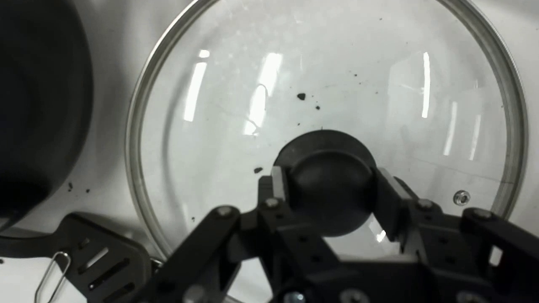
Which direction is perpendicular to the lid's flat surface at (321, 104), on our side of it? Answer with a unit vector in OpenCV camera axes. x=-0.07, y=0.21, z=-0.98
